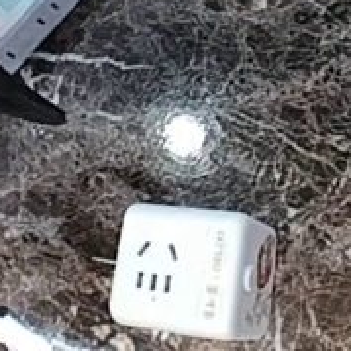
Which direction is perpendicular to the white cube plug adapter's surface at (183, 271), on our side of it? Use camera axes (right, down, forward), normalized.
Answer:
[-0.40, -0.24, -0.88]
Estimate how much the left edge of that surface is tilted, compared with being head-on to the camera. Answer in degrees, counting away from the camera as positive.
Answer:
24
